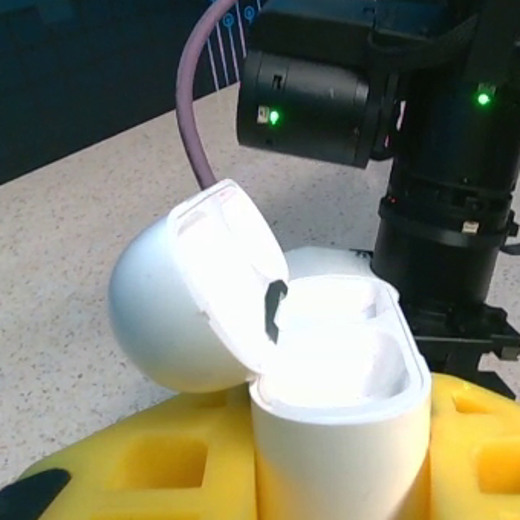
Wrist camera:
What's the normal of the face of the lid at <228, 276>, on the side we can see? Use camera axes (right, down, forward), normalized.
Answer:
(0.84, -0.47, -0.29)
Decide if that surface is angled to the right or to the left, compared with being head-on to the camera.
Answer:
right
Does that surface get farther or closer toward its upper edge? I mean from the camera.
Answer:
farther
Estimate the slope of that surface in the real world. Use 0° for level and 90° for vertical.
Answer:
64 degrees
